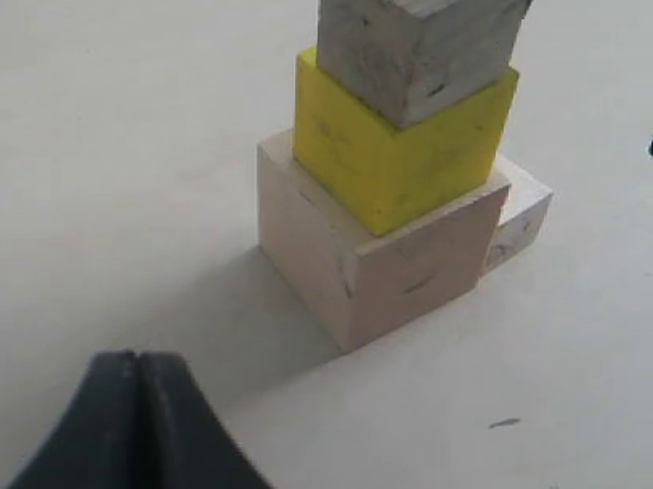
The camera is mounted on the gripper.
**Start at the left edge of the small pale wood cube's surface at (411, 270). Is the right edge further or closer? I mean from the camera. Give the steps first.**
Normal (right, down, forward): x=0.57, y=0.67, z=-0.48
Result: Further.

